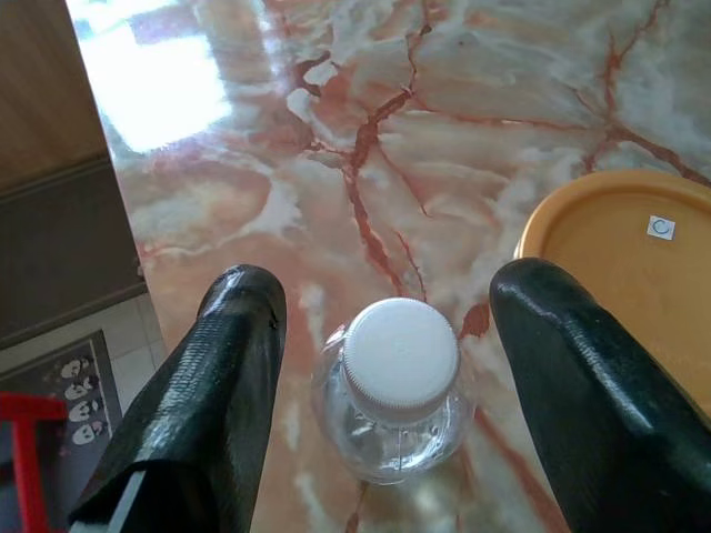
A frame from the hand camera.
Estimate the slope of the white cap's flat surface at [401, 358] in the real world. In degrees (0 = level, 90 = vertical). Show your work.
Normal (right, down, forward): [-0.09, -0.51, -0.86]
Up: [-0.04, -0.50, -0.87]
Result: 3 degrees.
